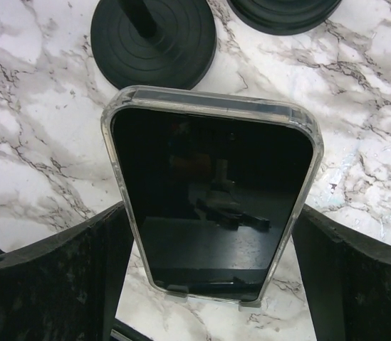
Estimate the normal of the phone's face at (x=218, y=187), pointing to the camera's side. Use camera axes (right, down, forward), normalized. [-0.18, 0.69, -0.70]
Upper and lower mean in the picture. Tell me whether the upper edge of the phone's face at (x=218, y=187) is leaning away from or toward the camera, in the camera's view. toward
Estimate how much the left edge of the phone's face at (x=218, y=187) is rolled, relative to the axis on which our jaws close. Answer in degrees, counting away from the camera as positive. 7
